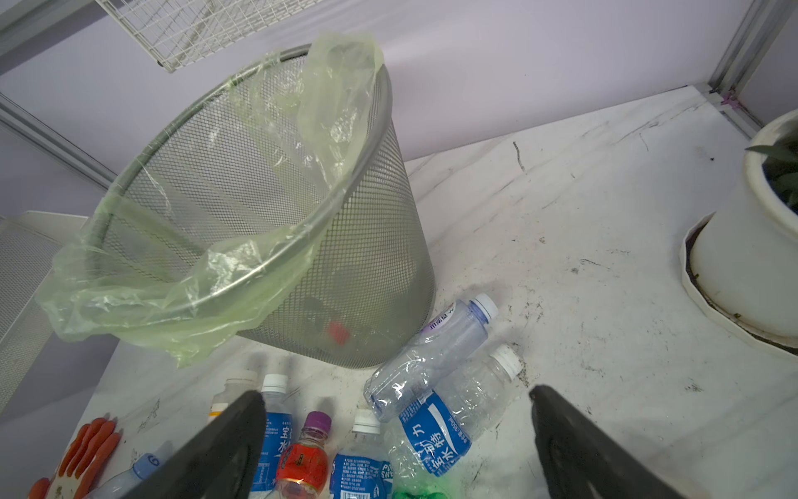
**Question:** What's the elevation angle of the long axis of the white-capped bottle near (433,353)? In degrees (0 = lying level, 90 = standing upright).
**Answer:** 0°

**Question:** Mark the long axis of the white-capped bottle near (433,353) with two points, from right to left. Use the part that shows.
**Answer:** (492,301) and (370,408)

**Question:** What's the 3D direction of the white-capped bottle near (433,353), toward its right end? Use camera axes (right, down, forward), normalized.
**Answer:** (0.79, -0.61, 0.09)

